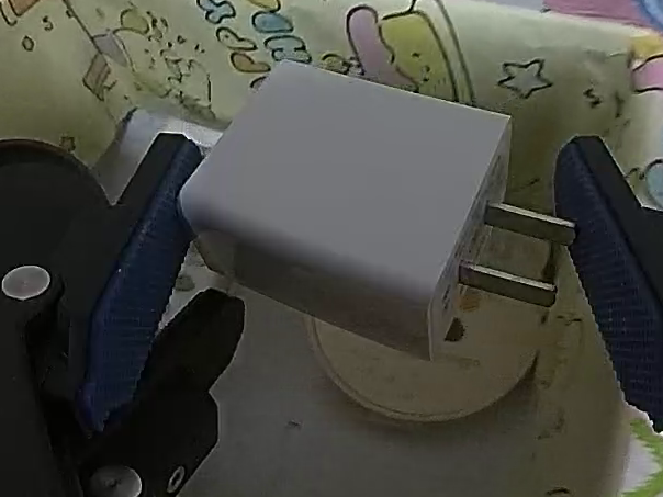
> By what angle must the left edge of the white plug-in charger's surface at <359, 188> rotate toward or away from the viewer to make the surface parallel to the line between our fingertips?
Turn it toward the viewer by 6°.
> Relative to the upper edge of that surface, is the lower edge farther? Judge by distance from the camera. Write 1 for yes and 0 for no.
0
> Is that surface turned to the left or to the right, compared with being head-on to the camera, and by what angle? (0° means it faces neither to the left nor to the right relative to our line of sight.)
Left by 8°.
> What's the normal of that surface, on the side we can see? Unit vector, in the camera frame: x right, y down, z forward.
[-0.15, -0.46, -0.87]
